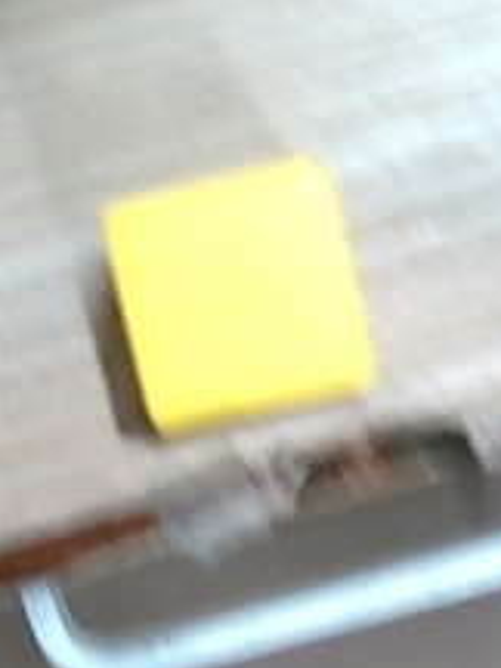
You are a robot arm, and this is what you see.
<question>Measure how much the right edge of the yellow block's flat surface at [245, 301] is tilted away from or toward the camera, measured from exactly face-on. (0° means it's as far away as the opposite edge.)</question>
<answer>toward the camera by 1 deg</answer>
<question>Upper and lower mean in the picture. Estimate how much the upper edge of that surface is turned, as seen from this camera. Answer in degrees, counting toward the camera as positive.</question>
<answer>-2</answer>
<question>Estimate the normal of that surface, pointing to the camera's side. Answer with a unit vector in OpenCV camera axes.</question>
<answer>x=-0.01, y=-0.02, z=-1.00</answer>
